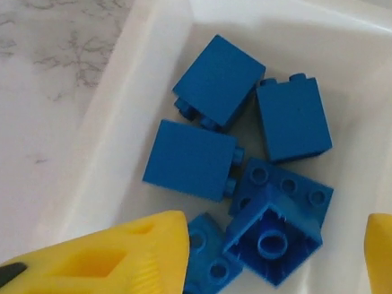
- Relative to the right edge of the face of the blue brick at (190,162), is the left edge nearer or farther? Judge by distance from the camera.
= farther
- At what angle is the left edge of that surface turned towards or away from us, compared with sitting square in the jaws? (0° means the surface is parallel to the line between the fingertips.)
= towards by 5 degrees
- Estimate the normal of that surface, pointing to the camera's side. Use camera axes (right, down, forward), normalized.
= (-0.13, -0.14, -0.98)
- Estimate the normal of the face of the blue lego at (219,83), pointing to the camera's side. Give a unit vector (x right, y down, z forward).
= (-0.12, -0.13, -0.98)
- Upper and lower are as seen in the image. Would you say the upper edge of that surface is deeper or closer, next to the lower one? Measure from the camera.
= deeper
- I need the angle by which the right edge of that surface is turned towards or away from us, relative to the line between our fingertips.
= away by 6 degrees
